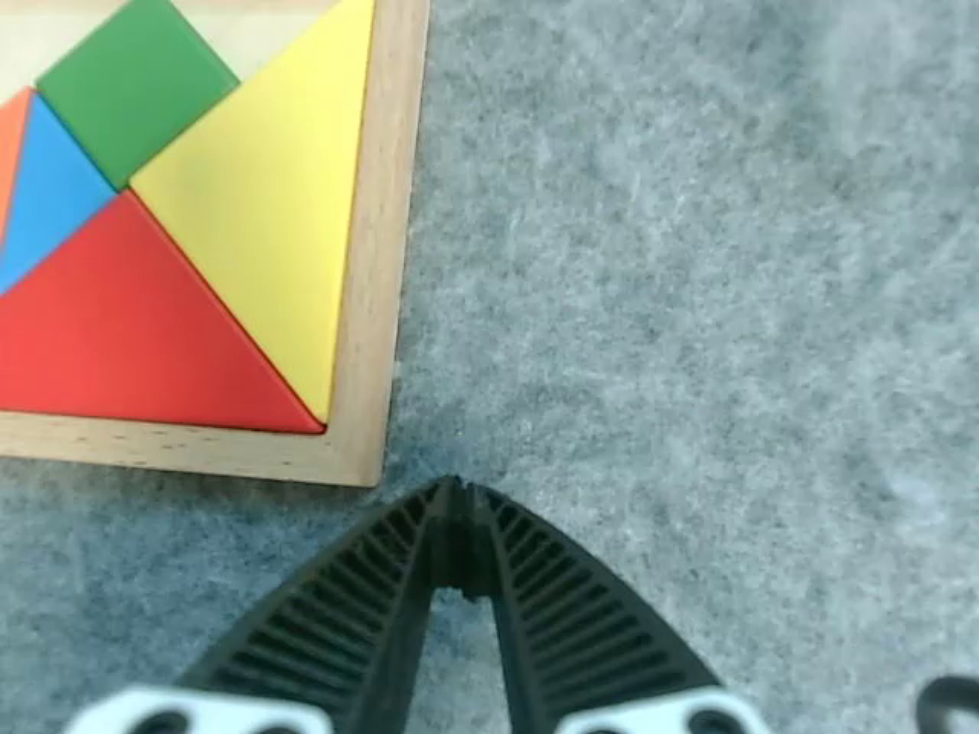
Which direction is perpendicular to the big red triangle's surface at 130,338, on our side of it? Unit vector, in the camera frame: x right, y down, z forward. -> [-0.13, -0.14, -0.98]
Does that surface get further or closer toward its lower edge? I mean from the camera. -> Closer
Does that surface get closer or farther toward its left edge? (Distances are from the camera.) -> Farther
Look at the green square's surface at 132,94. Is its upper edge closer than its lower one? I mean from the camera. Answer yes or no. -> No
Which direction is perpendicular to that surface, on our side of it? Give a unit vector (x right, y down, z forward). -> [-0.10, -0.17, -0.98]
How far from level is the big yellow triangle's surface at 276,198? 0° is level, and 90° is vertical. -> 1 degree
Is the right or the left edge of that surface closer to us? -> The right edge
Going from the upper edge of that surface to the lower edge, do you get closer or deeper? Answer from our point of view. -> Closer
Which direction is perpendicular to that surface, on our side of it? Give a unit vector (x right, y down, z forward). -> [-0.10, -0.15, -0.98]
